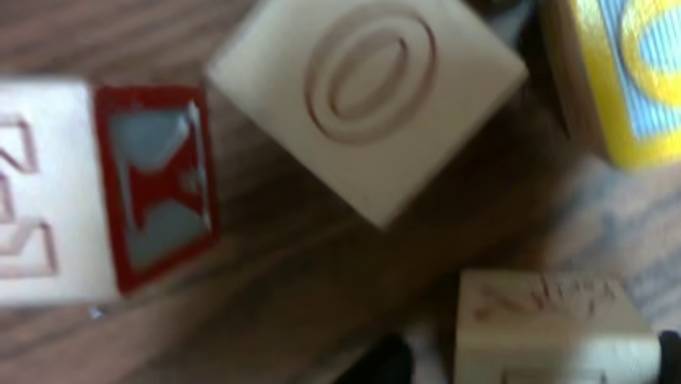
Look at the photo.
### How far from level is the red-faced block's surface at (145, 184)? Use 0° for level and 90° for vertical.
90°

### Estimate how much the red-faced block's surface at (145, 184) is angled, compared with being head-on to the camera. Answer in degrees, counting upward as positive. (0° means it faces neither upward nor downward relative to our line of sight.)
3

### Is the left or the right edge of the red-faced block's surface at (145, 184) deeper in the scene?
The right edge

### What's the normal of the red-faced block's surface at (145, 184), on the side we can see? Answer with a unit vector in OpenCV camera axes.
[0.97, -0.03, -0.25]

